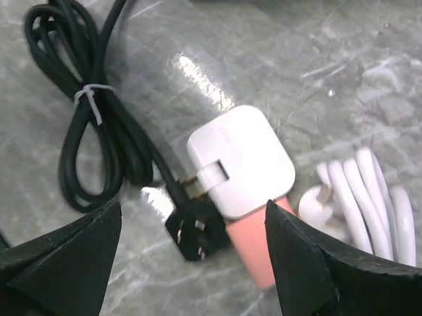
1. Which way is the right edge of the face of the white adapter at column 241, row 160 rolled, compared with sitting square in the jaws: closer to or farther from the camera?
closer
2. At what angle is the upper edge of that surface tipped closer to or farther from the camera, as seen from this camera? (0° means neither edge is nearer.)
5 degrees farther
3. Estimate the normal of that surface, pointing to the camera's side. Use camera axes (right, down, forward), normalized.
[-0.14, -0.10, -0.99]
